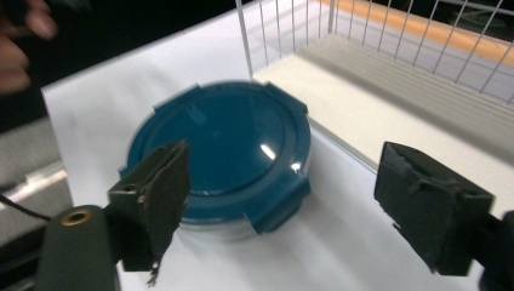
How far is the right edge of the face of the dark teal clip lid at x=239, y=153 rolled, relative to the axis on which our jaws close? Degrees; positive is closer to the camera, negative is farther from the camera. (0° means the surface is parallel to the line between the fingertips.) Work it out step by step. Normal (right, down, forward): [-0.10, -0.63, -0.77]
Line between the fingertips: [1.00, 0.01, 0.01]
Result: 6
